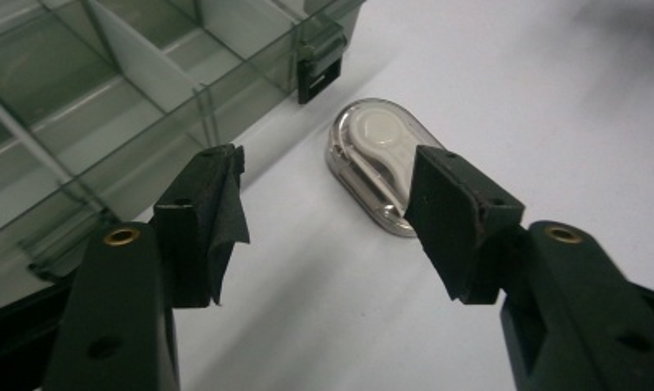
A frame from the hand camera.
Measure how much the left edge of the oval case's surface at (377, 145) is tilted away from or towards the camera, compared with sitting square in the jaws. Towards by 9 degrees.
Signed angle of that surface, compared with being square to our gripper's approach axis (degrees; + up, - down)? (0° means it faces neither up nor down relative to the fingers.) 39
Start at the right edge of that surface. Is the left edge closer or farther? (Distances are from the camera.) Closer.
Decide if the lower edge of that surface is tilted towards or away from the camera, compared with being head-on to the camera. Towards.
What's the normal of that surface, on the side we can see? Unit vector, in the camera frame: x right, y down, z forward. [0.21, -0.36, -0.91]
